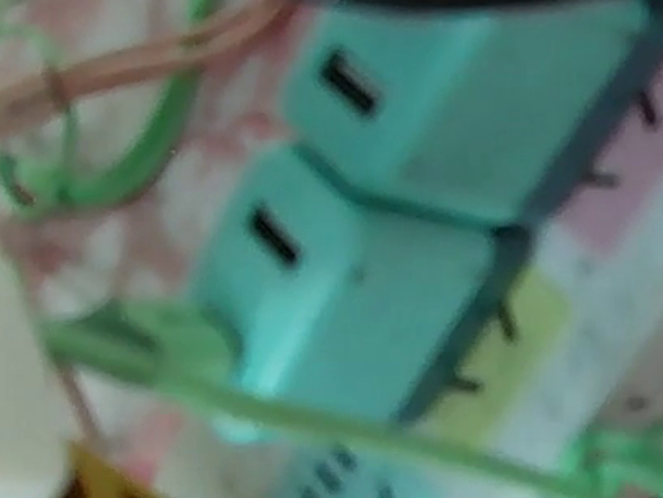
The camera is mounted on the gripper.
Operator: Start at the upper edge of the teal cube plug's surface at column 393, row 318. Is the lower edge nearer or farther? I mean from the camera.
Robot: farther
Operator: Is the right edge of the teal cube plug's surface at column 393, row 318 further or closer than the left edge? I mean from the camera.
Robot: further
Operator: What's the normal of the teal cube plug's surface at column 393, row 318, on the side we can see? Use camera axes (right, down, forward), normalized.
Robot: (0.59, 0.55, -0.59)
